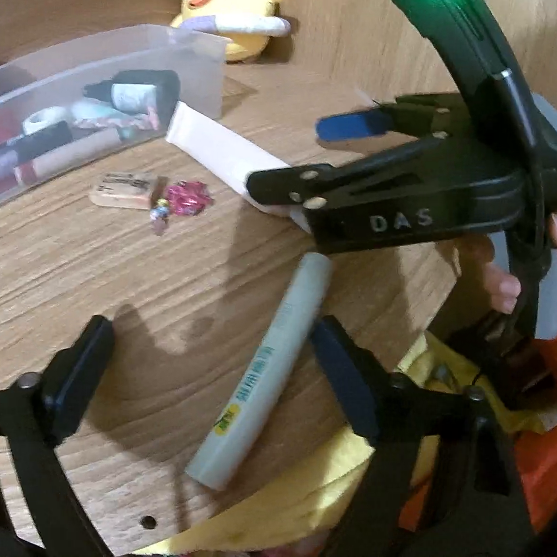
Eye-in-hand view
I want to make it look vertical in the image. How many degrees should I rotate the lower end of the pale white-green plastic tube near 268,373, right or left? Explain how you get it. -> Ends: lower 202,484; upper 322,254
Result: turn it 28° right
